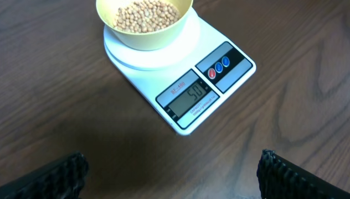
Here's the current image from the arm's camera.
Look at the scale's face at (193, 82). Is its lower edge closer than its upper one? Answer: yes
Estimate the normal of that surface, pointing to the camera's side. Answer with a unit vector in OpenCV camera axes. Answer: x=0.06, y=-0.34, z=-0.94
